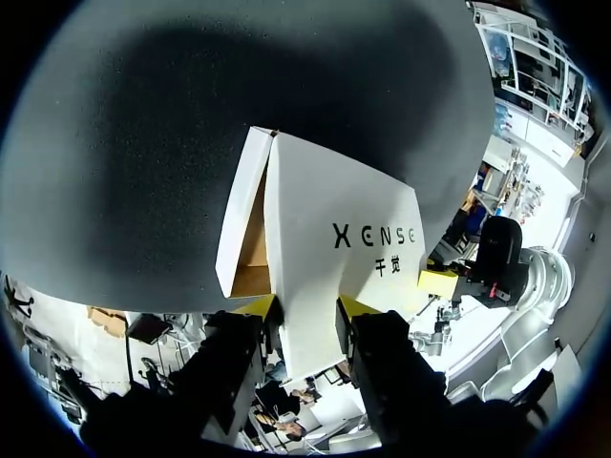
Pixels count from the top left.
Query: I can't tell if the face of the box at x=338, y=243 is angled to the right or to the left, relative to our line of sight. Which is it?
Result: Right.
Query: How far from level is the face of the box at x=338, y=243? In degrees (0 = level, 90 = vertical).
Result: 36 deg.
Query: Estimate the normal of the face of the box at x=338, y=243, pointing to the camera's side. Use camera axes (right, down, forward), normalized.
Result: x=0.60, y=-0.04, z=-0.80
